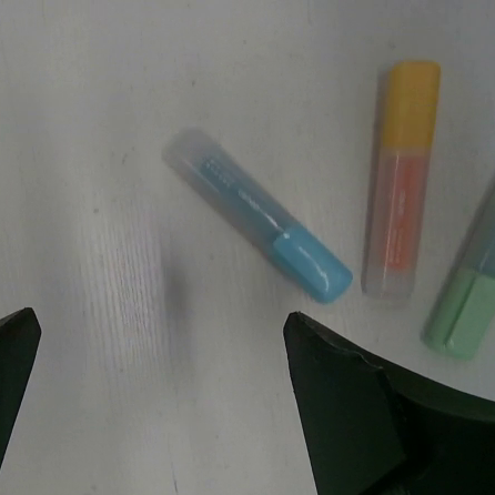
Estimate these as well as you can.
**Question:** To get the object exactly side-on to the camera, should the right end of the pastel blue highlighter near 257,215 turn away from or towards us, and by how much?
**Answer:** Turn it away from us by 5 degrees.

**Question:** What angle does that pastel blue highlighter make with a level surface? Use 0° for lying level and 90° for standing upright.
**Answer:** 4 degrees.

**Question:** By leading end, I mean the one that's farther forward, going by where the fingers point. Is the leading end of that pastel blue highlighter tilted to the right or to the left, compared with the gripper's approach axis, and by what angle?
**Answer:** To the left by 50 degrees.

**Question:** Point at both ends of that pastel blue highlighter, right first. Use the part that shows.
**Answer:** 341,294 and 173,138

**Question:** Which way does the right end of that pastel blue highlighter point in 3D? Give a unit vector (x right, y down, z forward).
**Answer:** (0.72, 0.69, -0.05)

